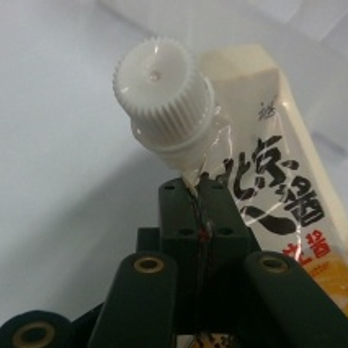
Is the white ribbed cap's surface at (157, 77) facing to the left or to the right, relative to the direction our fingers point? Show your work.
Normal (right, down, forward): x=-0.12, y=-0.29, z=-0.95
Fingers: x=-0.05, y=-0.24, z=0.97
Result: left
